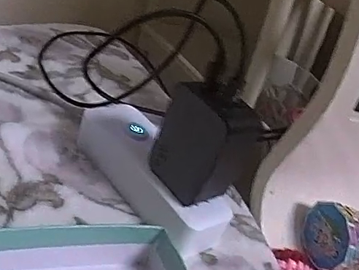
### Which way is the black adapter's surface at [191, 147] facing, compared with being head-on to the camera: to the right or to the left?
Left

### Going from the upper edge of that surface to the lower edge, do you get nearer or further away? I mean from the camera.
Further away

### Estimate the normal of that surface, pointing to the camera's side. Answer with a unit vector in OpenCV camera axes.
(-0.64, 0.17, -0.75)

